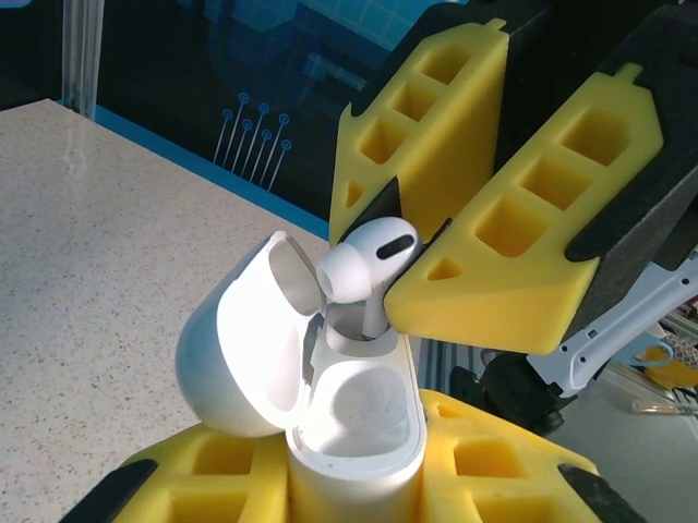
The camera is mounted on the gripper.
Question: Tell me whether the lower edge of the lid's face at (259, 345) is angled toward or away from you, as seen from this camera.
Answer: toward me

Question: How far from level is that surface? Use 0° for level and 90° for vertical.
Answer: 37 degrees

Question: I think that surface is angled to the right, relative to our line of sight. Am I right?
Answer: yes

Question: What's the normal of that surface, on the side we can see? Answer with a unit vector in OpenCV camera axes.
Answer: (0.87, -0.33, -0.37)

